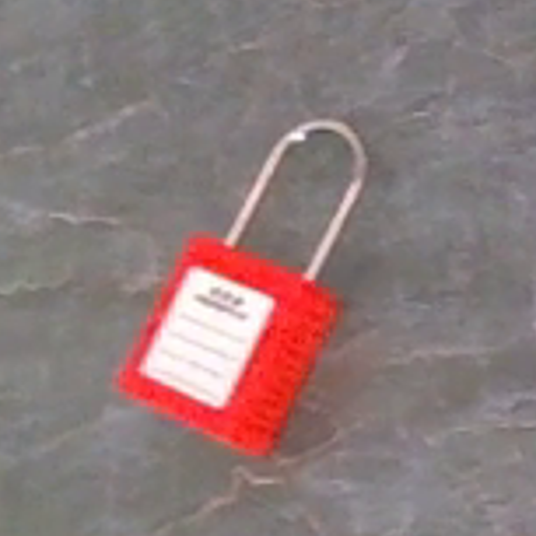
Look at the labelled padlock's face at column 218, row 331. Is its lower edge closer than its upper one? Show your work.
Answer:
Normal (right, down, forward): (-0.49, -0.33, -0.81)
Result: yes
